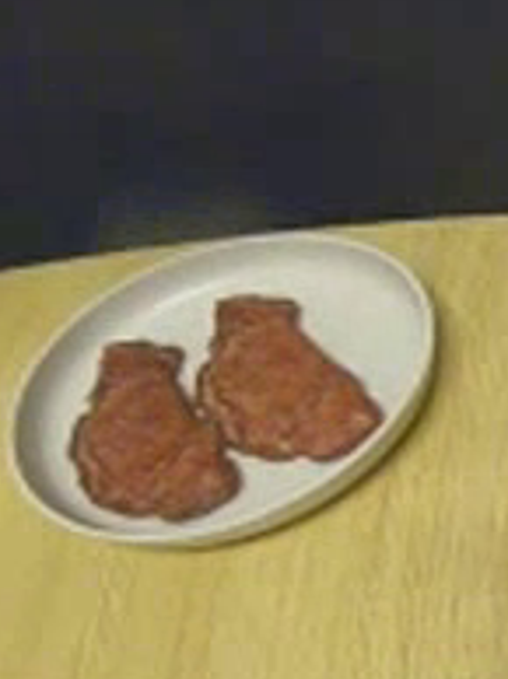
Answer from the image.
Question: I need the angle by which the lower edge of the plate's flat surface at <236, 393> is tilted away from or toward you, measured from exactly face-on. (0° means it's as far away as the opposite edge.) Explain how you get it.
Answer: Normal (right, down, forward): (-0.33, -0.56, -0.76)
Result: Toward by 34°.

